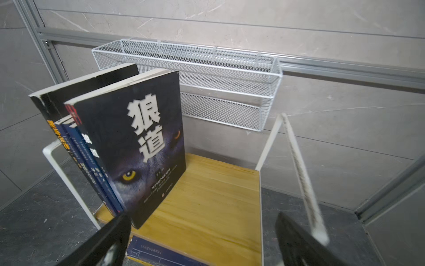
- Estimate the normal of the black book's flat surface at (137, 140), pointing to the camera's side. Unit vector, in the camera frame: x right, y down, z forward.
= [0.88, 0.27, -0.39]
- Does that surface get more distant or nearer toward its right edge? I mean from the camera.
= More distant.
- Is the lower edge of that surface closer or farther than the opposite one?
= Farther.
